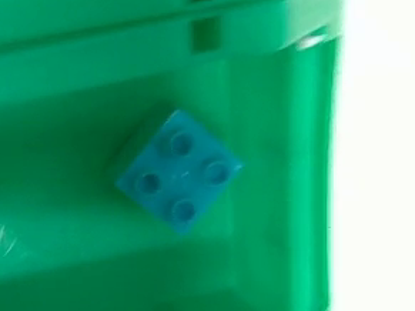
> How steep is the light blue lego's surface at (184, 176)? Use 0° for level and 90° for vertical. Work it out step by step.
Normal (right, down, forward): [0.34, 0.17, -0.93]
Up: [0.34, 0.25, -0.91]
Result: 4 degrees
